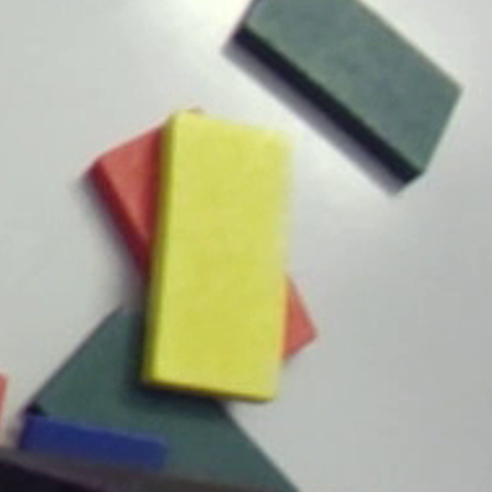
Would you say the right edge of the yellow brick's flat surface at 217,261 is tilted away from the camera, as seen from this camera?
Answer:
yes
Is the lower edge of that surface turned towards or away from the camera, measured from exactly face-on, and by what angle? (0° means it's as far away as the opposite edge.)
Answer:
towards the camera by 14°
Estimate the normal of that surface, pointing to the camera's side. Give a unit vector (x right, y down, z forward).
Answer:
(0.43, -0.23, -0.87)
